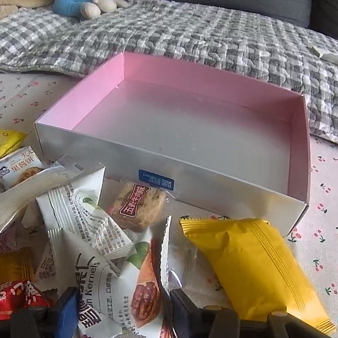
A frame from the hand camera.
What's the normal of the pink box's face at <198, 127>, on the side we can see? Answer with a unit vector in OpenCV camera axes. x=0.07, y=-0.72, z=-0.69
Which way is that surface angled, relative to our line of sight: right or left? right
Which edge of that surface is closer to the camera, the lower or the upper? lower
